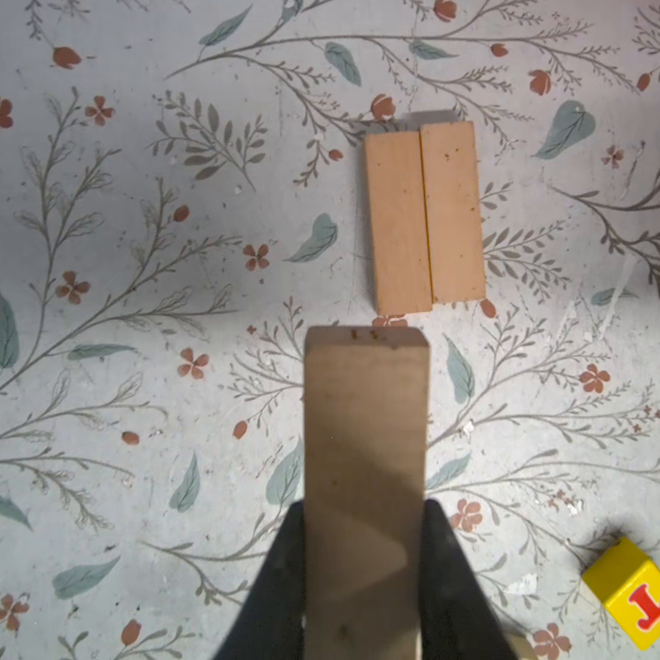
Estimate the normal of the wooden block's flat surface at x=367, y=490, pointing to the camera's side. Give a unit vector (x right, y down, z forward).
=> x=-0.03, y=0.24, z=-0.97
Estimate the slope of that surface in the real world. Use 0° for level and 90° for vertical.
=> 8°
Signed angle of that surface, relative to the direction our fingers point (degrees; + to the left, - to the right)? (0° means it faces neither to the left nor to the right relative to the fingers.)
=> -2
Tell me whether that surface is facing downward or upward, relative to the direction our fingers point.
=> Up
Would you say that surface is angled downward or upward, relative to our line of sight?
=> Down
